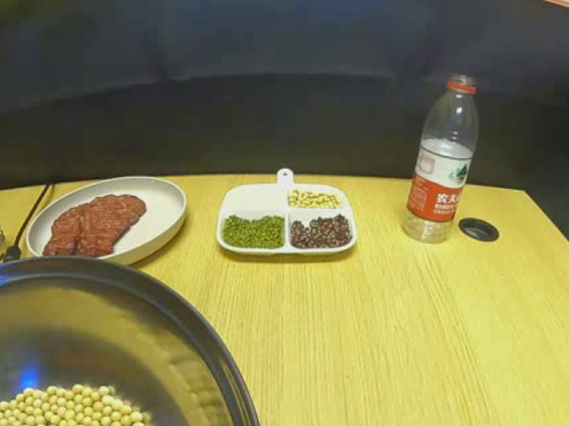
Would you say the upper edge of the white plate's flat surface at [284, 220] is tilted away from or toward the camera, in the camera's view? Away.
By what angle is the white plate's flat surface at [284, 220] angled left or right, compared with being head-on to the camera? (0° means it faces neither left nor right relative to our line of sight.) Left by 2°.
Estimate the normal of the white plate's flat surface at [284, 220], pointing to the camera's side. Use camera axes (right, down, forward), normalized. (-0.02, -0.84, -0.54)
